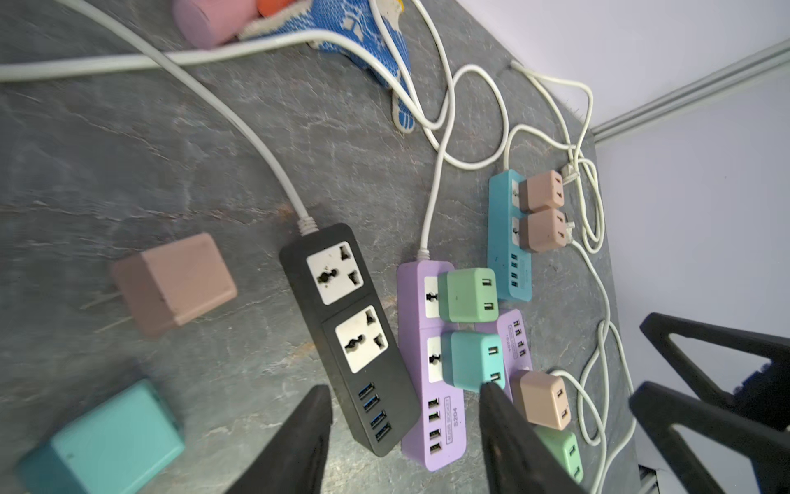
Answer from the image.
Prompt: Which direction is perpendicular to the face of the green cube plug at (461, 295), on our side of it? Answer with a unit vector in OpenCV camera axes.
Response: [-0.81, -0.05, -0.58]

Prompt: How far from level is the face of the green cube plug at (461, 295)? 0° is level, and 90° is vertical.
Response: 89 degrees

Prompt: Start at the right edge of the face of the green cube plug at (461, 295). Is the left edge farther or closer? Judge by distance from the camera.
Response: Farther

